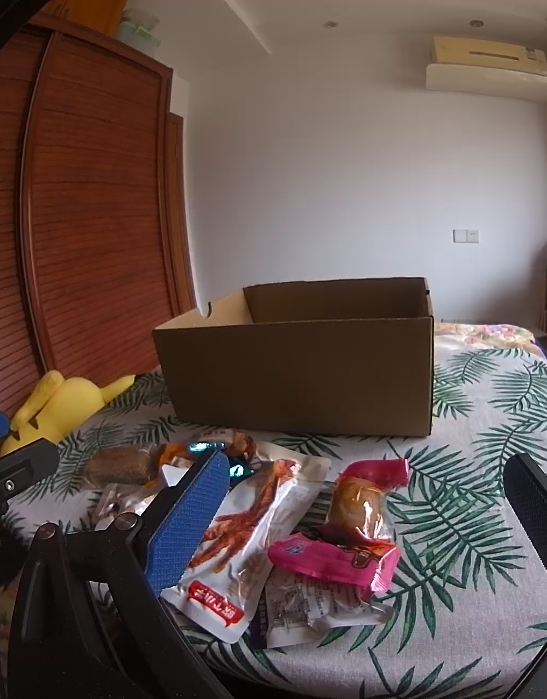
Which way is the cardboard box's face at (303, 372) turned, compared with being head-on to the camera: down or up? Down.
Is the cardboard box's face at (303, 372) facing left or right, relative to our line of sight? Left.
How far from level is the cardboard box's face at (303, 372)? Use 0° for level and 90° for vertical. 87 degrees.
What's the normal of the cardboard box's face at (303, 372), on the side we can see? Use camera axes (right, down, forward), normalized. x=-0.38, y=0.40, z=-0.84
